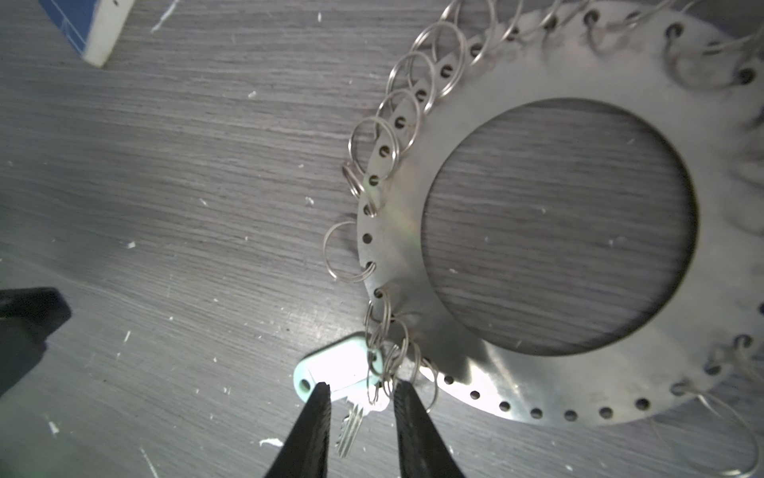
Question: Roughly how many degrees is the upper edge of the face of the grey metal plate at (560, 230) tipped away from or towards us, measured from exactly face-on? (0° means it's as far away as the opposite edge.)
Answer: Towards by 6°.

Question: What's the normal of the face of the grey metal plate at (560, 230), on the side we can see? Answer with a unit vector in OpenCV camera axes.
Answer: x=-0.21, y=0.12, z=-0.97

